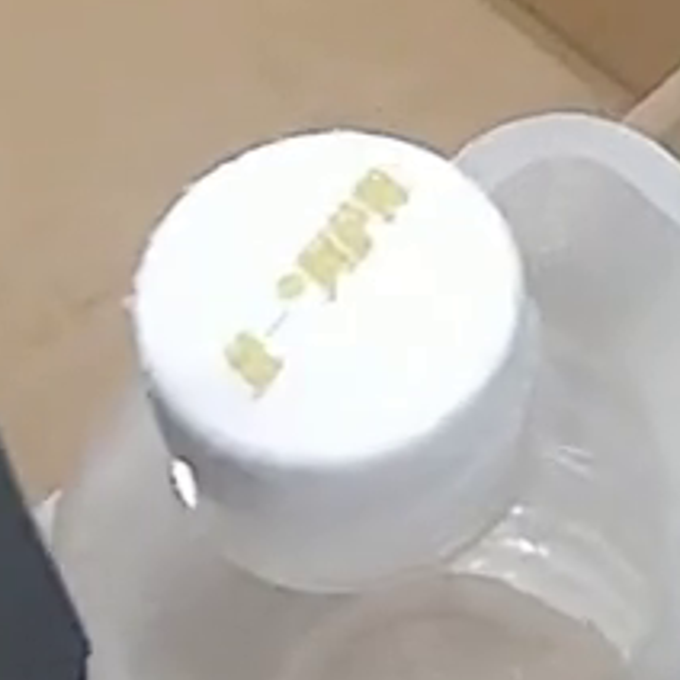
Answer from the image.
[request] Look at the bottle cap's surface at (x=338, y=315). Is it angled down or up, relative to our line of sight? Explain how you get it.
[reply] Normal (right, down, forward): (-0.08, -0.42, -0.90)
Result: up
